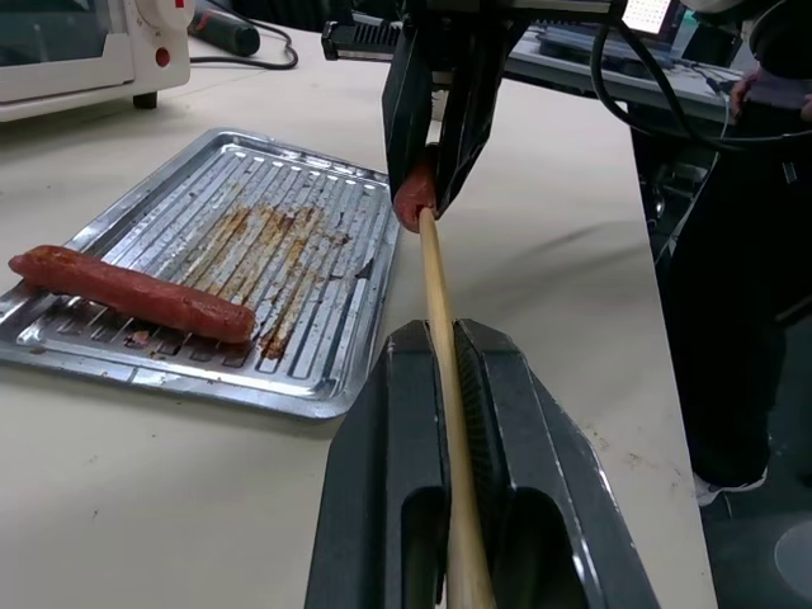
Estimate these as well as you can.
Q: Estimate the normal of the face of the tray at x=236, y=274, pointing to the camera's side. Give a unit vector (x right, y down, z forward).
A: [0.19, -0.78, -0.60]
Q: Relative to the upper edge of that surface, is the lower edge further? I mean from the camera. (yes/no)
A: no
